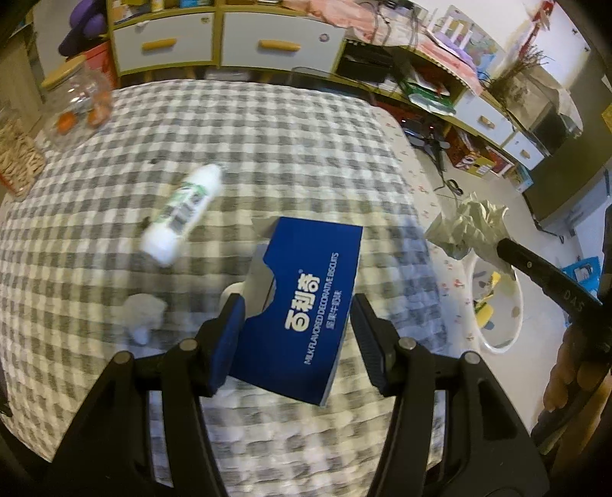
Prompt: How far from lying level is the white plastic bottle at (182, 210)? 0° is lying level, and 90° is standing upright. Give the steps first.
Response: Ends: upper (216, 164); lower (151, 259)
Axis, lower to upper (right, down, forward): x=0.32, y=-0.83, z=0.46
Up: x=0.25, y=-0.39, z=-0.88
Result: 0 deg

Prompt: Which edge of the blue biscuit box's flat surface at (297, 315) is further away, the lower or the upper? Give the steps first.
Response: Normal (right, down, forward): x=-0.14, y=-0.52, z=-0.84
Result: the upper edge

